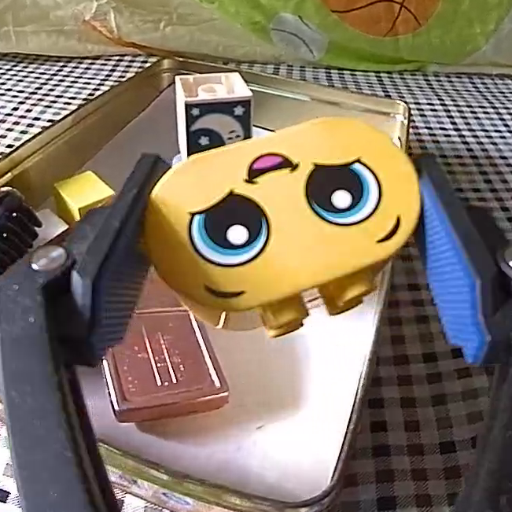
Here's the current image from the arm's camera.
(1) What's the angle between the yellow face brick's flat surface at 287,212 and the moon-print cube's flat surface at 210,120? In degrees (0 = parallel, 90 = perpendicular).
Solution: 53°
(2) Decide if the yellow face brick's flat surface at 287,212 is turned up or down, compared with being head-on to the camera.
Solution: up
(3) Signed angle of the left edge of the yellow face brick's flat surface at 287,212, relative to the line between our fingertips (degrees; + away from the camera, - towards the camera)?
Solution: -2
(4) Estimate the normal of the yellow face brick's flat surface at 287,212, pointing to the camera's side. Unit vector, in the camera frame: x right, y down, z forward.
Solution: (-0.01, -0.20, -0.98)
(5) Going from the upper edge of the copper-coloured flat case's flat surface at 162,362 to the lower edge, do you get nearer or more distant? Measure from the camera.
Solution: nearer
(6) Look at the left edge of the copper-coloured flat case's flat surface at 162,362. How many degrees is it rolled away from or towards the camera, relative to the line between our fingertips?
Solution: 9° towards the camera
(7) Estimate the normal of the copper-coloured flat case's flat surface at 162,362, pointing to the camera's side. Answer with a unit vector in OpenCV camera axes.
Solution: (0.13, -0.63, -0.77)
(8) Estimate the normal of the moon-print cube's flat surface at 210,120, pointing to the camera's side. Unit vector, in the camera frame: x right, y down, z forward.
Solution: (0.26, 0.61, -0.75)
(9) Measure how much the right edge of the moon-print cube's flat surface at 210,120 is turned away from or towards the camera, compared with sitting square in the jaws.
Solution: 17° away from the camera
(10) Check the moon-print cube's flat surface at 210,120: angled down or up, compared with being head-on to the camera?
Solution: down
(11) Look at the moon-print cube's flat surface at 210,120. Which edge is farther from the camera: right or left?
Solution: the right edge
